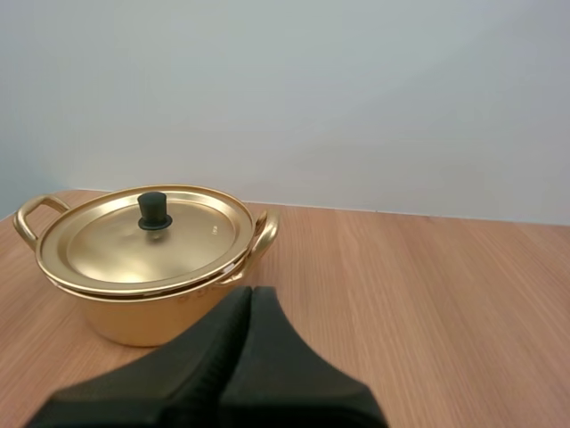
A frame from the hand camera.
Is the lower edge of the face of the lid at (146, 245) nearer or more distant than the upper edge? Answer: Nearer.
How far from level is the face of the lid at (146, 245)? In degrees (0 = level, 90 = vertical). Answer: 2°.
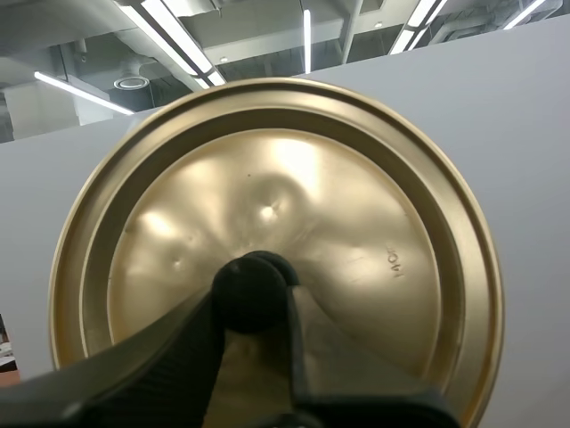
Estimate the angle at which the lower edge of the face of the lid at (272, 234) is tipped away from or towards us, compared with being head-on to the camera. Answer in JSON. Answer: {"direction": "towards", "degrees": 6}
